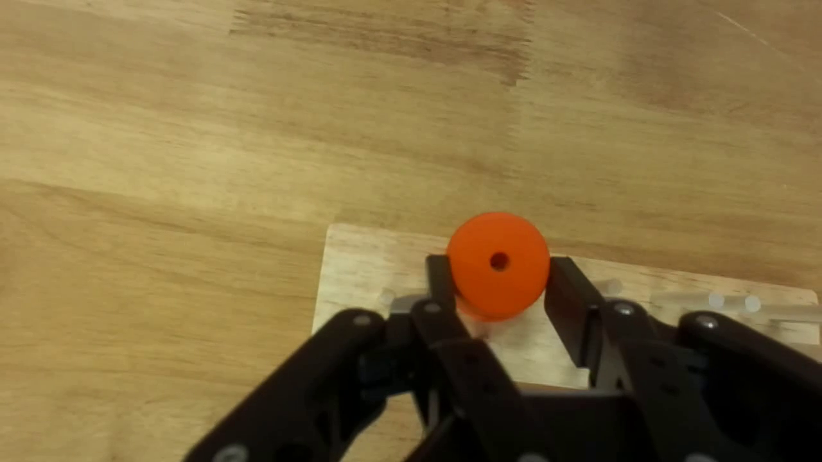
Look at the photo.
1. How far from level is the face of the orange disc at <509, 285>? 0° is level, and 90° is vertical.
10 deg.
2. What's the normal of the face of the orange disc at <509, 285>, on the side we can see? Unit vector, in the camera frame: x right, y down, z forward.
(-0.07, -0.16, -0.98)
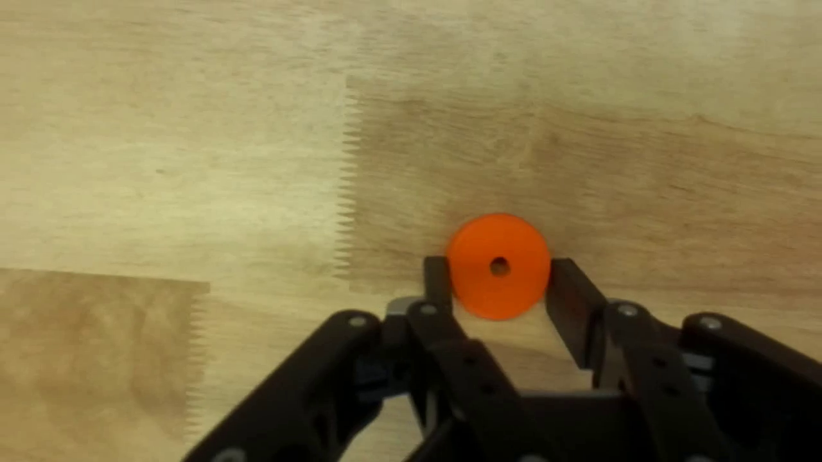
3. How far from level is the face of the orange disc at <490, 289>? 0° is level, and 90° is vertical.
4 deg.
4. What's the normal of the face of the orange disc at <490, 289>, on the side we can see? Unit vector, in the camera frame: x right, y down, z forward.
(0.00, 0.01, -1.00)
